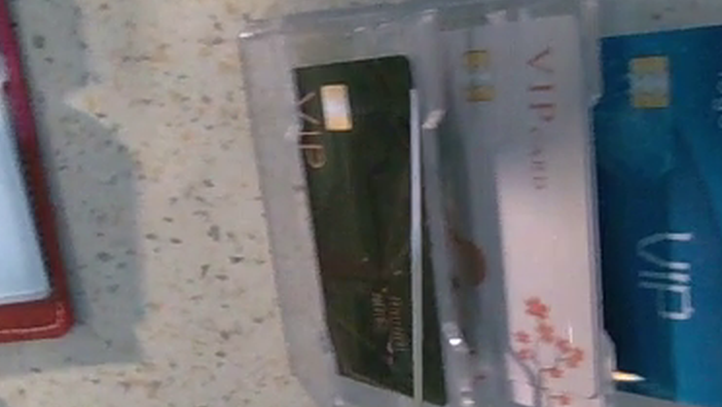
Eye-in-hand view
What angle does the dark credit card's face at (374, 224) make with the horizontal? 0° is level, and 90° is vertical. 36 deg
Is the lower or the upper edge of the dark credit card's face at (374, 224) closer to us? upper
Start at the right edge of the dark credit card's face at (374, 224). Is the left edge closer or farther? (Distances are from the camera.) farther
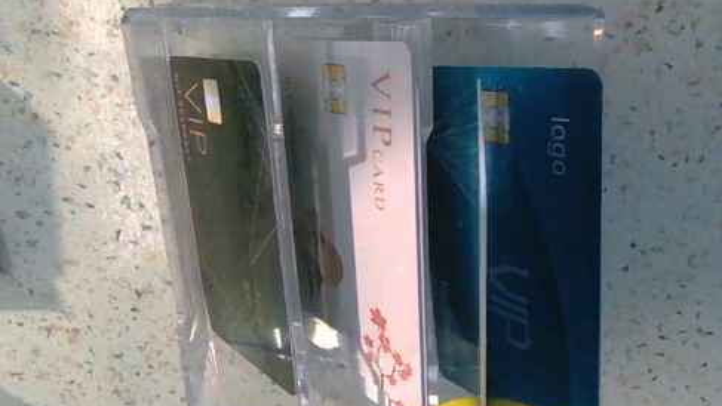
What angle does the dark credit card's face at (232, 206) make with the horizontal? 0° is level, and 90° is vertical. 29 deg
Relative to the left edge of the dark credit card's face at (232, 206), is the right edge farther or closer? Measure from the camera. closer
